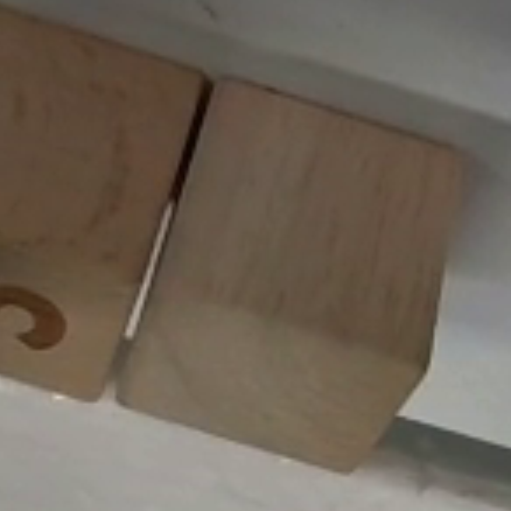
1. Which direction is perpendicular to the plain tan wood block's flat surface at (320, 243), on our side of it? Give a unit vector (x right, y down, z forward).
[0.23, -0.40, -0.88]
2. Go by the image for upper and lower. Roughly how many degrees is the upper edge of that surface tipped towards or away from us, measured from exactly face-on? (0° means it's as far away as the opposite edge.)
Away by 25 degrees
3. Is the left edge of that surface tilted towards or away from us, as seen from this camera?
Towards
